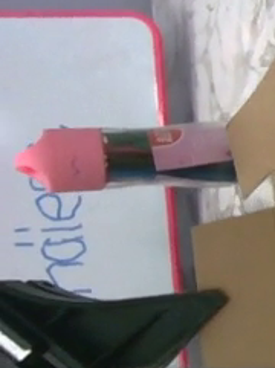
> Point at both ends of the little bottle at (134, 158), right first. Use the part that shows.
(233, 153) and (15, 163)
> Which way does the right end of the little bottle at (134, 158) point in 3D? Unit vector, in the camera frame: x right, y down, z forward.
(0.98, -0.08, 0.16)
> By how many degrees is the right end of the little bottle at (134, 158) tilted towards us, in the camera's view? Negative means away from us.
-9
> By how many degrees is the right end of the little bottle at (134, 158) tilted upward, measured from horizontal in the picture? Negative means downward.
3
